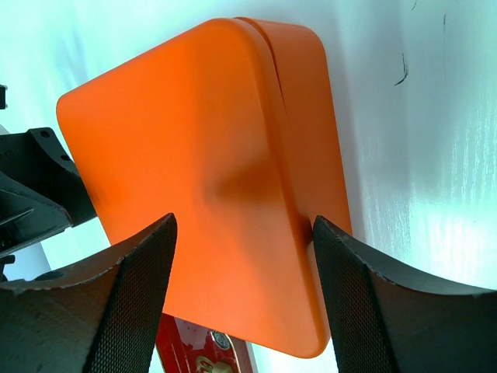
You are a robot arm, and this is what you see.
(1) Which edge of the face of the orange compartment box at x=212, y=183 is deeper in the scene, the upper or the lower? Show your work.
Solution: Normal (right, down, forward): x=-0.54, y=0.35, z=-0.76
Result: lower
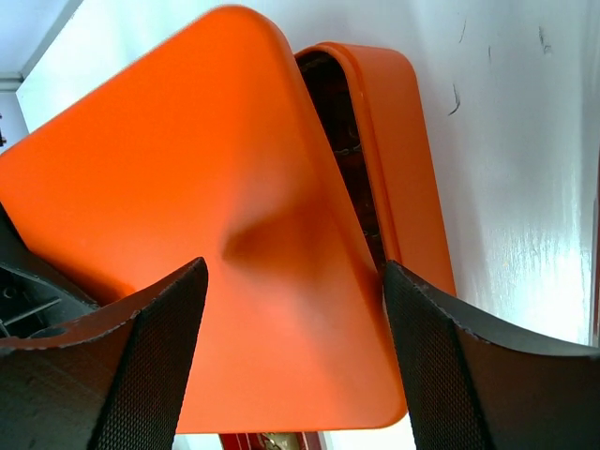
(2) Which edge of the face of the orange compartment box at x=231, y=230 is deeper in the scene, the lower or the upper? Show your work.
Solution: Normal (right, down, forward): x=-0.36, y=0.33, z=-0.87
Result: lower
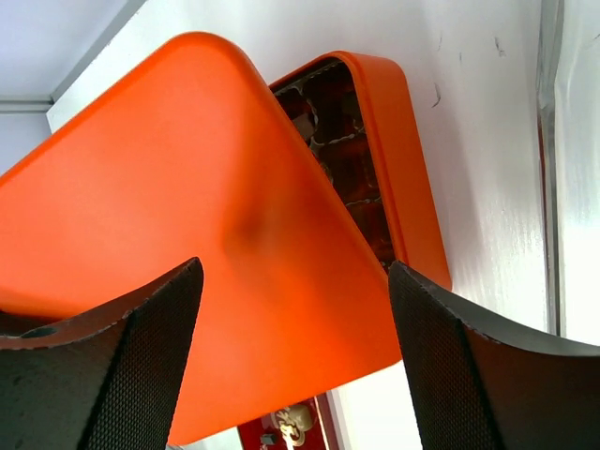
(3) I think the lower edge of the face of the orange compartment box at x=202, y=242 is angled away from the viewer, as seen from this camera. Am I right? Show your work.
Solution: Normal (right, down, forward): x=-0.12, y=0.43, z=-0.90
Result: yes
